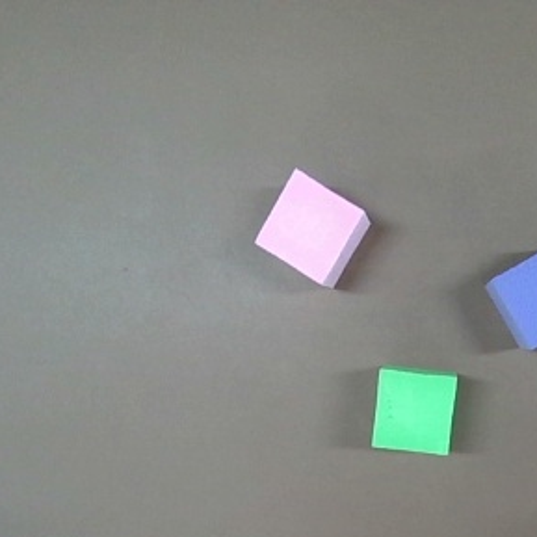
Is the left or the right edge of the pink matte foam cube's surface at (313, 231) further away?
the left edge
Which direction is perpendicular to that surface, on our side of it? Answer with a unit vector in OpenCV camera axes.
[-0.20, -0.09, -0.98]
